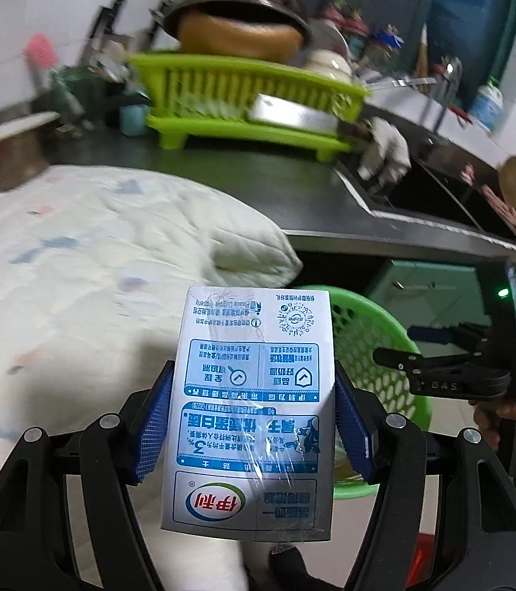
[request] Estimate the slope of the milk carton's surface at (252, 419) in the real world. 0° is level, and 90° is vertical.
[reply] 14°
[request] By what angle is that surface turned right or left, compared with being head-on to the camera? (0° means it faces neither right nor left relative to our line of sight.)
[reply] 0°
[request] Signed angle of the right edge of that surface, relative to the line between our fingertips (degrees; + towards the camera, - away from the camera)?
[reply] 1
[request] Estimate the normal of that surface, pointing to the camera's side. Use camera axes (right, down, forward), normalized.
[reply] (0.01, -0.51, -0.86)
